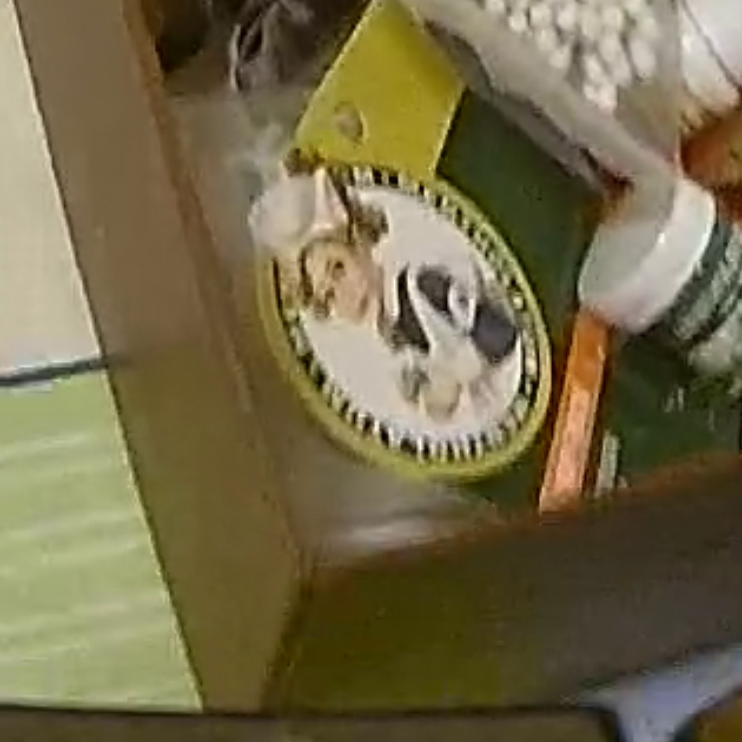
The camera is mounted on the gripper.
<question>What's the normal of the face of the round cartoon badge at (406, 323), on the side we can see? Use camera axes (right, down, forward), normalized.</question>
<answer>[0.59, -0.38, -0.72]</answer>
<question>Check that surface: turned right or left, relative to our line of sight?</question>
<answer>Right.</answer>
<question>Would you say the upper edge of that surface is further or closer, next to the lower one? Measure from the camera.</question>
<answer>Further.</answer>
